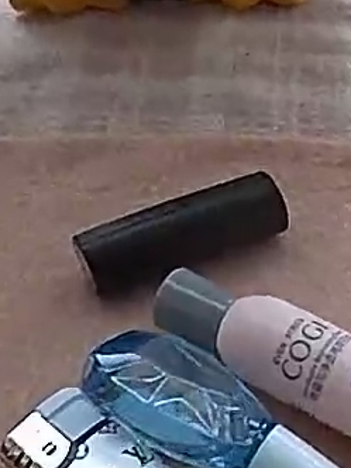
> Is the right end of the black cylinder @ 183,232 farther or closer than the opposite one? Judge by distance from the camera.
farther
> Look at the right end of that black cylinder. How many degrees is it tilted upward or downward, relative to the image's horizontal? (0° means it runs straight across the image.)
22° upward
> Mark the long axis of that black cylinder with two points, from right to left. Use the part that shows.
281,194 and 86,272
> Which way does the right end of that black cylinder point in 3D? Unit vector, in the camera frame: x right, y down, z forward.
(0.90, -0.39, 0.21)
